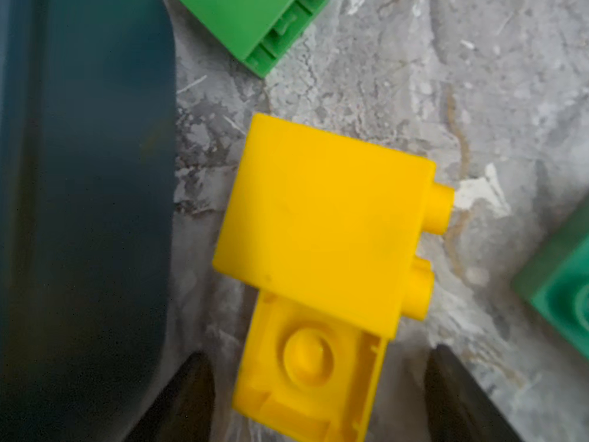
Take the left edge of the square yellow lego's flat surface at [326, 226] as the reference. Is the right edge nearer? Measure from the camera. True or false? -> True.
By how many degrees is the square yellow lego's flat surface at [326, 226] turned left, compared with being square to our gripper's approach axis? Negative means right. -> 15
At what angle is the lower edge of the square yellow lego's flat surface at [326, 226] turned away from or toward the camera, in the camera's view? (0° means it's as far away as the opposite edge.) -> 3° away.
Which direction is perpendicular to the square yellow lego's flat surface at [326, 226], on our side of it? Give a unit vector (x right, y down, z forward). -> [-0.26, 0.05, -0.97]
